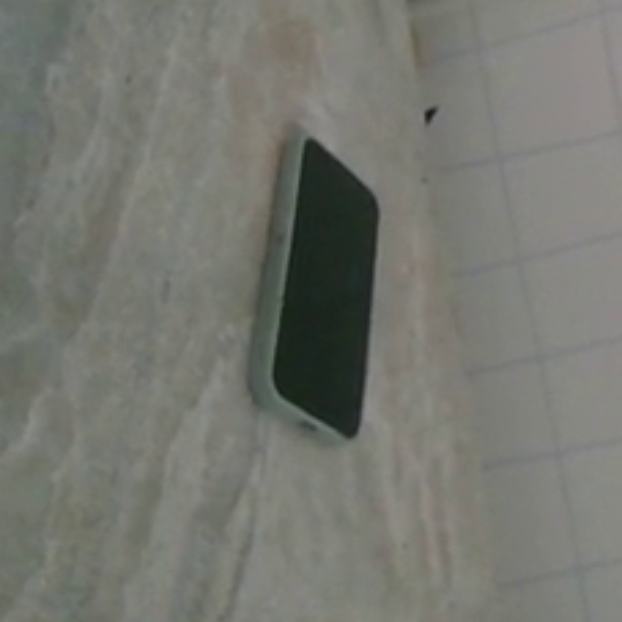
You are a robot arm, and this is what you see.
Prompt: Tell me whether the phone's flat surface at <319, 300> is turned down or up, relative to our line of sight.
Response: up

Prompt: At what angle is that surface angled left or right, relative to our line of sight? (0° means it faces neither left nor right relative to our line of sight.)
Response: 58 degrees right

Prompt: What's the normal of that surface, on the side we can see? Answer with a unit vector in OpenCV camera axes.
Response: [0.82, -0.22, -0.53]

